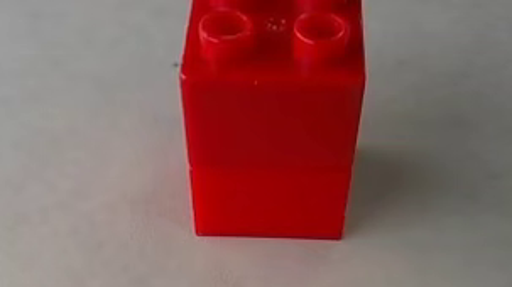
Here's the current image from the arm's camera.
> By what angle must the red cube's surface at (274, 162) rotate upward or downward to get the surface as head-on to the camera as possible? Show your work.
Normal (right, down, forward): (-0.08, 0.63, -0.77)
Result: Turn it upward by 40 degrees.
